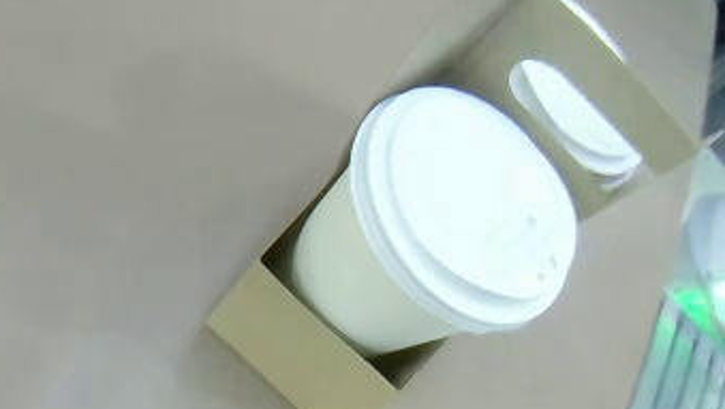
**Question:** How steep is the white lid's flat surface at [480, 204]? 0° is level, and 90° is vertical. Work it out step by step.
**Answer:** Normal (right, down, forward): x=0.42, y=-0.38, z=-0.82
Up: x=0.43, y=-0.41, z=-0.81
Result: 2°

